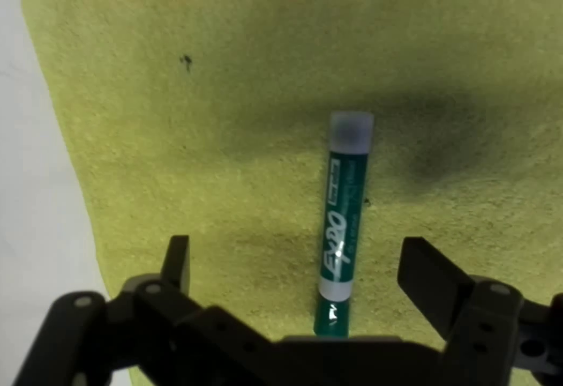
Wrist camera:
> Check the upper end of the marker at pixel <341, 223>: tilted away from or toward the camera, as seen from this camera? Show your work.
Ends: upper <353, 111>; lower <330, 337>
Axis, lower to upper (right, down, forward): (0.04, -0.95, -0.31)
Result: toward
